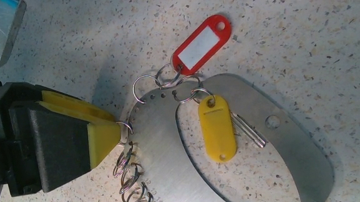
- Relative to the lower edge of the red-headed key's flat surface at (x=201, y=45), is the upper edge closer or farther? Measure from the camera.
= farther
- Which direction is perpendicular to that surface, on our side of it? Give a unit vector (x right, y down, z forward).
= x=-0.33, y=-0.07, z=-0.94
